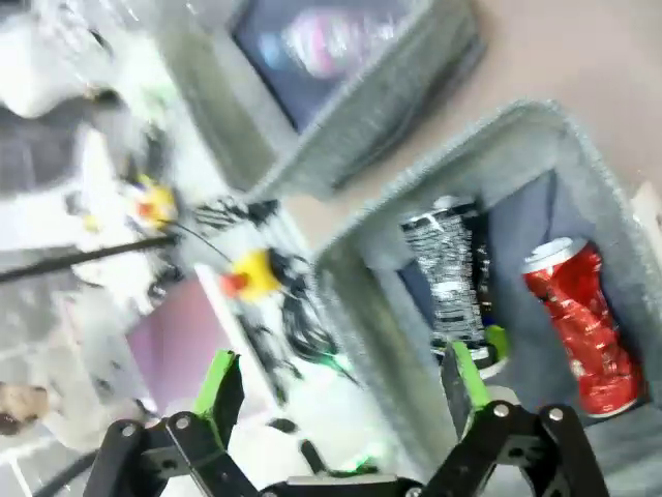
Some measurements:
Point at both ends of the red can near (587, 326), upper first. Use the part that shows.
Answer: (552, 239) and (613, 415)
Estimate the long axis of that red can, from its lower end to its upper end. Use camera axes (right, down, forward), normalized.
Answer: [-0.44, -0.89, 0.12]
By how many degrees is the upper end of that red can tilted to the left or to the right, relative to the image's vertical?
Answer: To the left by 19°
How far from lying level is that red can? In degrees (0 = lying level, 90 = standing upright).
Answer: 1°
